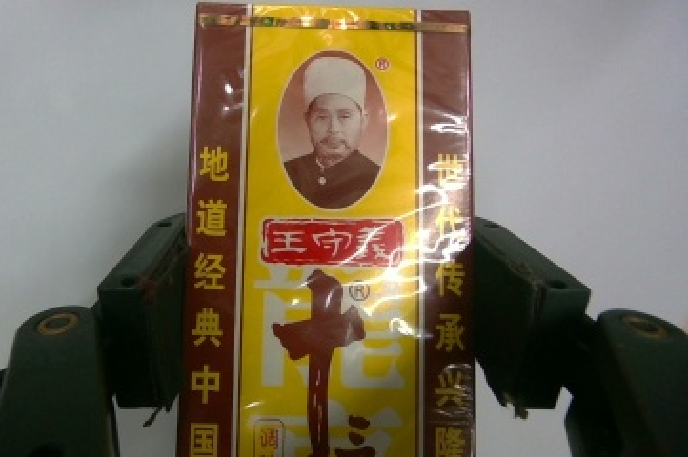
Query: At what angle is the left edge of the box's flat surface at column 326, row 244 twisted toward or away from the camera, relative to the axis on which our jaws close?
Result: 0°
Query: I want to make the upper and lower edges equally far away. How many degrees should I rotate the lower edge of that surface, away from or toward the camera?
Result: turn it away from the camera by 3°
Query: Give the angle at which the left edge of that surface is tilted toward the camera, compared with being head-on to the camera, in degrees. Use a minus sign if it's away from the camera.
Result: 6
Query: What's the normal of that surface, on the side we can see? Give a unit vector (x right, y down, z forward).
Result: (0.15, -0.09, -0.98)
